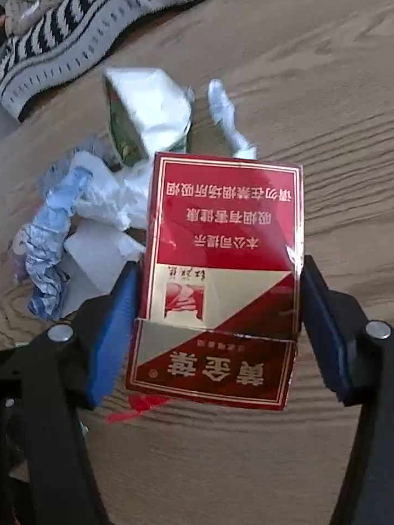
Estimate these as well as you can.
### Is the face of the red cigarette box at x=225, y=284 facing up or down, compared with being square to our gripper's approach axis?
up

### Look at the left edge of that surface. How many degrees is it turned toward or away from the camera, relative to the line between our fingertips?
away from the camera by 4°

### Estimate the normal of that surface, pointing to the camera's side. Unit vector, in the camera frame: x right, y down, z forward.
(-0.12, -0.04, -0.99)

